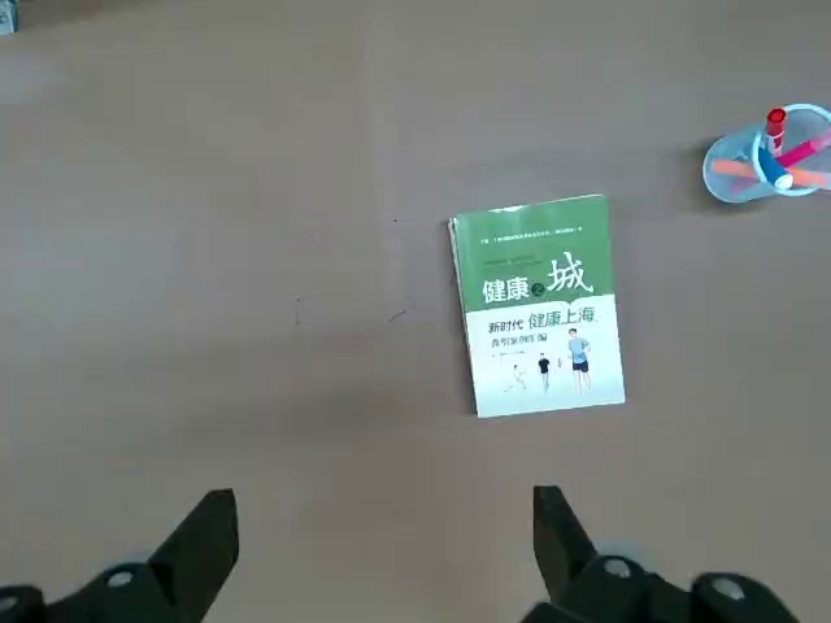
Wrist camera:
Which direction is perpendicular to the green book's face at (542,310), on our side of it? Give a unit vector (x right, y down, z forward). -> (-0.05, 0.11, -0.99)
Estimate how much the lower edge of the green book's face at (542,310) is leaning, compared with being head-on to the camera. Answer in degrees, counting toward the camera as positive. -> -7
